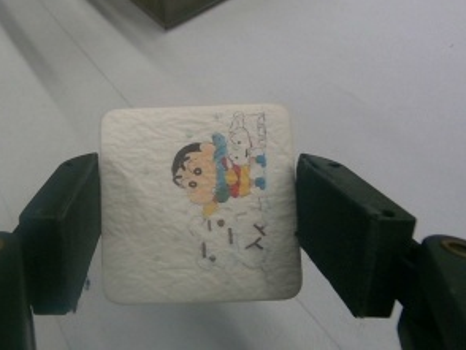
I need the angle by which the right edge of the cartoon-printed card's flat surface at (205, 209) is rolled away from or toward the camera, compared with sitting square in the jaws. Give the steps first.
Normal (right, down, forward): x=0.12, y=-0.08, z=-0.99
Line between the fingertips: x=0.98, y=0.00, z=0.19
Result: Toward by 4 degrees.

